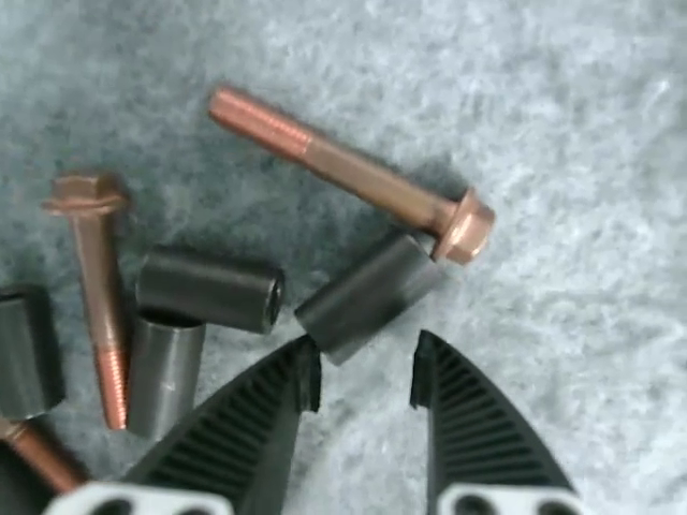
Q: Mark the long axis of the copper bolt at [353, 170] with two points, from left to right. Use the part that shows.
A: [211, 95] and [486, 241]
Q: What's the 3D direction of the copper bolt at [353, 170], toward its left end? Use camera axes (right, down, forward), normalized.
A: (-0.87, -0.48, 0.10)
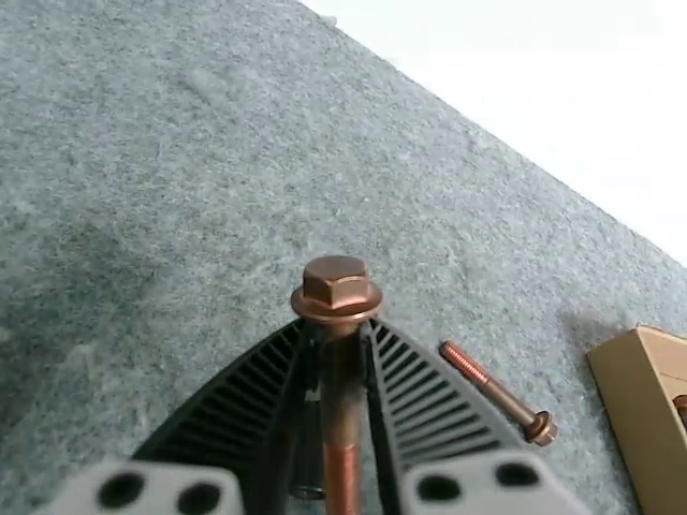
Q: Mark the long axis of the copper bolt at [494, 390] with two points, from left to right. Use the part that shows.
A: [441, 344] and [553, 440]
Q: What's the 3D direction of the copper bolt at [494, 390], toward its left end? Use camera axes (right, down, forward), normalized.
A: (-0.76, -0.65, 0.09)
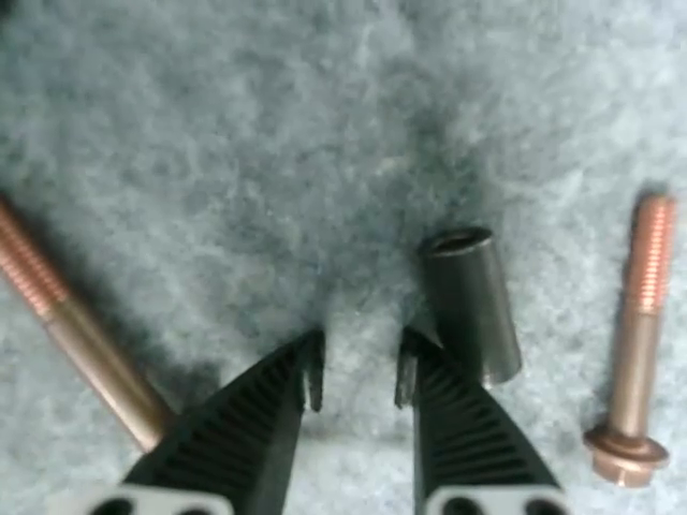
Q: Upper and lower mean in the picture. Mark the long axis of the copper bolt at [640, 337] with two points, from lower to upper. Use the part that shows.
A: [618, 484] and [660, 195]
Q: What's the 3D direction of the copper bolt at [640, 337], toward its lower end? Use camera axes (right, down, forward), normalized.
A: (-0.05, 0.99, 0.15)
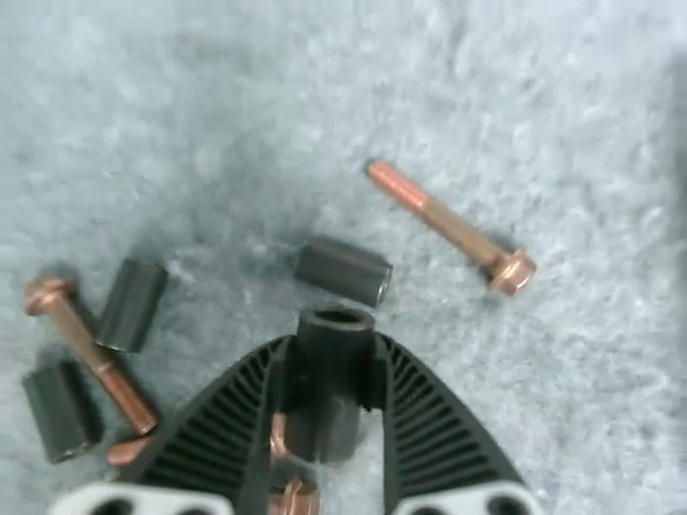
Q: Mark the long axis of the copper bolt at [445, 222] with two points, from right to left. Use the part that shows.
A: [526, 284] and [367, 162]
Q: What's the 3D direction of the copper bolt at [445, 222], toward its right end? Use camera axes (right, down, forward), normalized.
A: (0.73, 0.62, -0.30)
